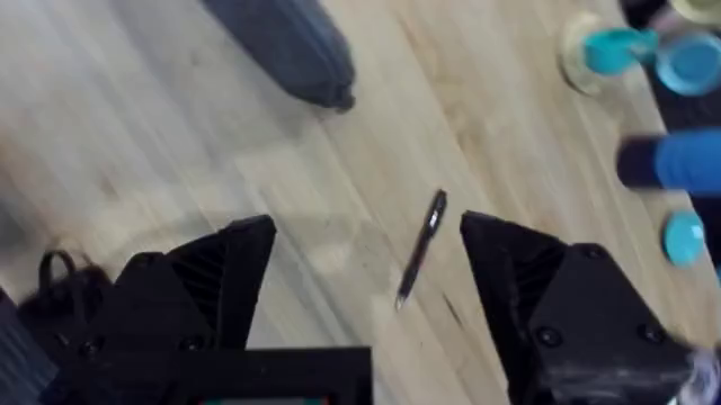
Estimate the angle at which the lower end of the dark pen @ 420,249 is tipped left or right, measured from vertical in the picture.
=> 22 degrees left
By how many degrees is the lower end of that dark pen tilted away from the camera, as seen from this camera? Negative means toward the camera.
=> -1
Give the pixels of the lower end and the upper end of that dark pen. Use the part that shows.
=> 396,309 and 444,191
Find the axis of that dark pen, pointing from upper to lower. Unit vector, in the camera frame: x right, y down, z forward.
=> [-0.38, 0.92, -0.07]
